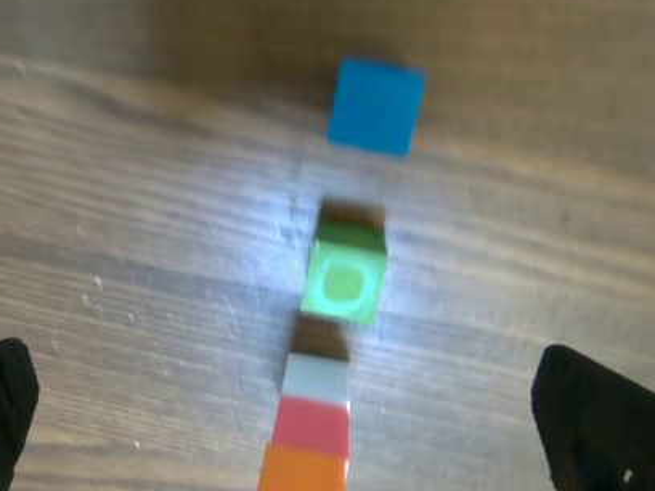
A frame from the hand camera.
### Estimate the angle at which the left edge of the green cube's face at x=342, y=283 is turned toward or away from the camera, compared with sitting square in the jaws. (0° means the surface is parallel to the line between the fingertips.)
5 degrees away

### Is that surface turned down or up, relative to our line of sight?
Down

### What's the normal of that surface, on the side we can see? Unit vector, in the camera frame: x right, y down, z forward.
(-0.01, 0.30, -0.95)

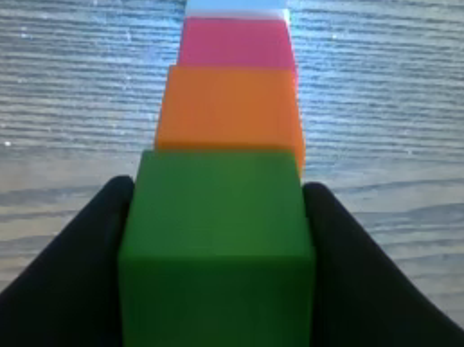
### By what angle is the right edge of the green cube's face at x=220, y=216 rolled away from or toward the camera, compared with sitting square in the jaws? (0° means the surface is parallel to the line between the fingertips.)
1 degree toward

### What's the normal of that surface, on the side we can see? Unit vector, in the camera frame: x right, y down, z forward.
(0.02, -0.75, -0.66)

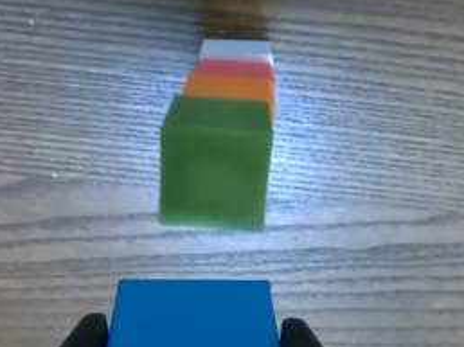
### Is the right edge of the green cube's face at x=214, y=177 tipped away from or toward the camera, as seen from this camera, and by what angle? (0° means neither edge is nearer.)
2 degrees toward

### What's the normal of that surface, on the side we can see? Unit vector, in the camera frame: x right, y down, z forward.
(-0.01, 0.36, -0.93)

